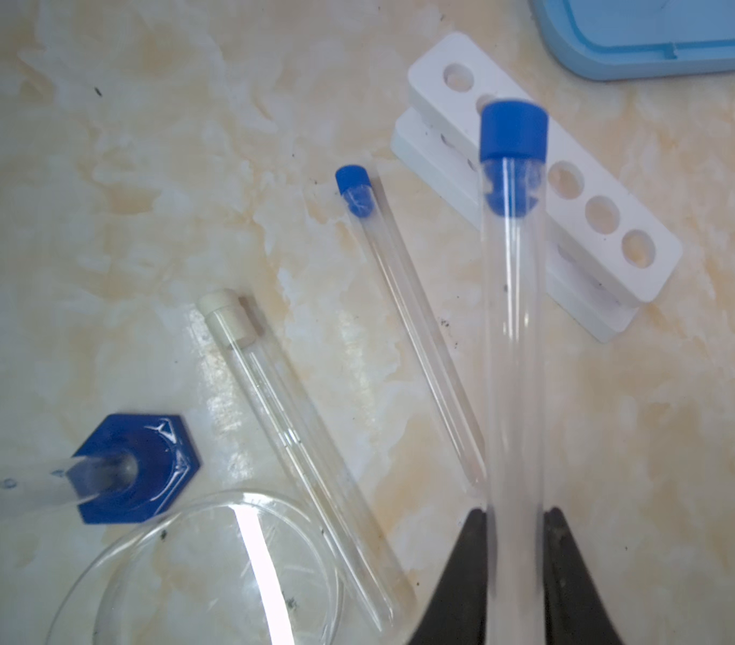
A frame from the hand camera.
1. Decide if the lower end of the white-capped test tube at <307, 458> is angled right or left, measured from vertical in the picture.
Right
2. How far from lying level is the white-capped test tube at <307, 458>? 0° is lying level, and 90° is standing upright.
1 degree
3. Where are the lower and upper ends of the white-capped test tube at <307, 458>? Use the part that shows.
<404, 622> and <211, 293>
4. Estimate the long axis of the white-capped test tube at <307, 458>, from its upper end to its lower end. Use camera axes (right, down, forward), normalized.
(0.50, 0.84, -0.21)
